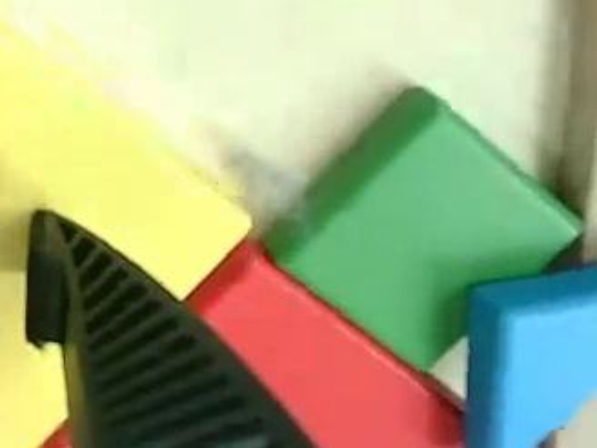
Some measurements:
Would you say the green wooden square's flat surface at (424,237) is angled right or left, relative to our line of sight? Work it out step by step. Normal (right, down, forward): (0.33, 0.48, -0.81)
Result: right
